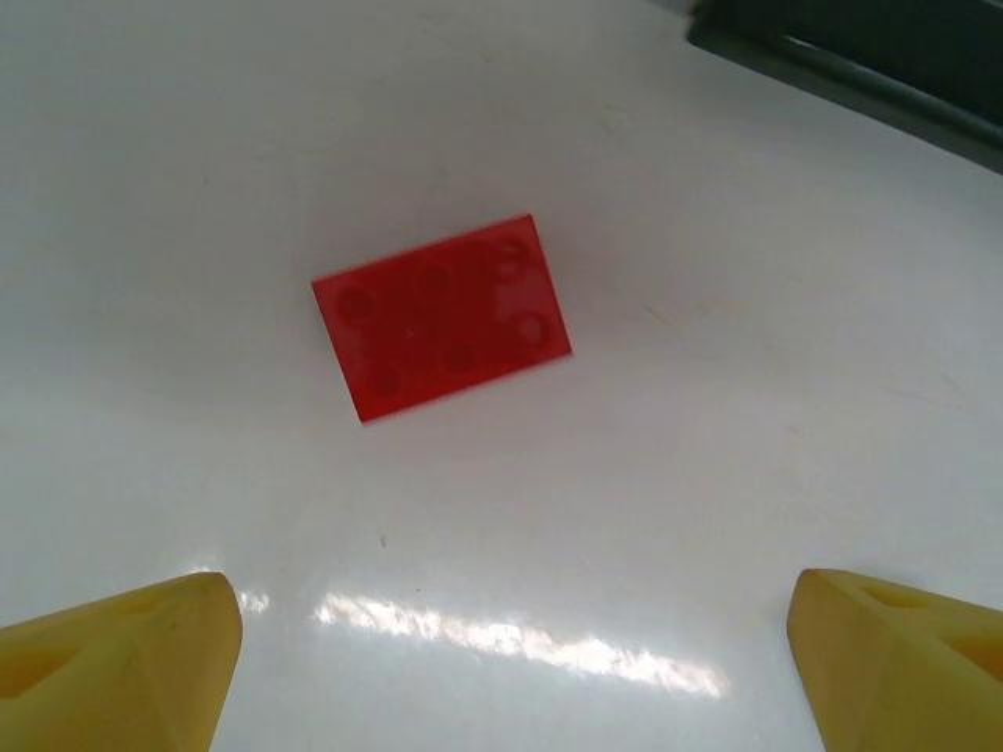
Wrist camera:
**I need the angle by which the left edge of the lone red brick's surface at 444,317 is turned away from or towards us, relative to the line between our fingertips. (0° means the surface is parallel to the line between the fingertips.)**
10° towards

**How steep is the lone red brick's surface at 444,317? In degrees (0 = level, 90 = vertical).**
3°

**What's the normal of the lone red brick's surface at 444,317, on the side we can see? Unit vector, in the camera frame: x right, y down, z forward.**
(0.16, 0.15, -0.98)

